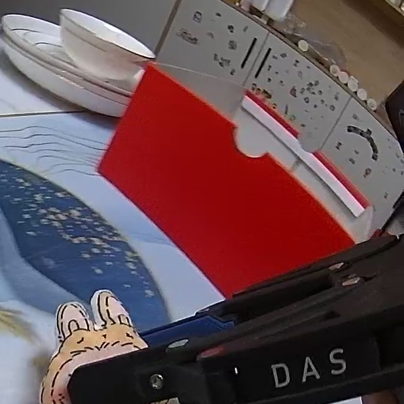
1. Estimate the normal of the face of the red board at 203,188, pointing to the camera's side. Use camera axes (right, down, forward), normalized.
x=-0.37, y=0.13, z=-0.92
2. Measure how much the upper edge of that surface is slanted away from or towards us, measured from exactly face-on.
Towards us by 7°
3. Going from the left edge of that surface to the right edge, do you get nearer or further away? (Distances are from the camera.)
Nearer
